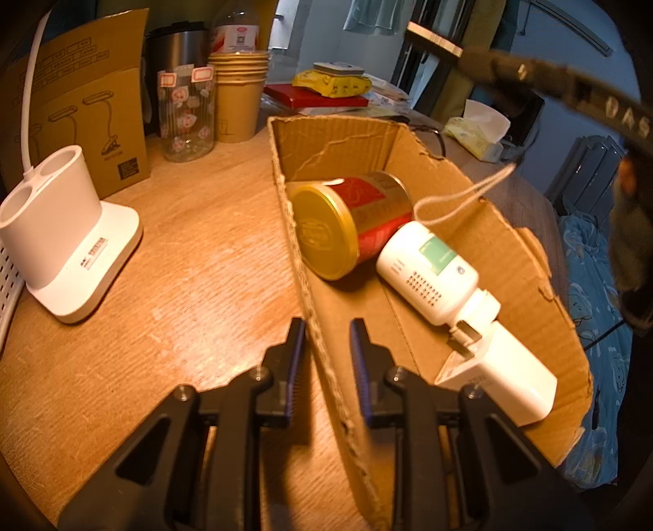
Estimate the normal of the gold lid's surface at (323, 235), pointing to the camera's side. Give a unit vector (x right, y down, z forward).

[-0.64, 0.42, -0.65]

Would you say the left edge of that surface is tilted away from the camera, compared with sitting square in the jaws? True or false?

True

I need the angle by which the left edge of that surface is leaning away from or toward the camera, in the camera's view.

Away by 43°

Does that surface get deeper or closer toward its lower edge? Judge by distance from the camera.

Deeper

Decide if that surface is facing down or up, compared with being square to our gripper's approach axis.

Down

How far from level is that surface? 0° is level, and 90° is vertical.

83°

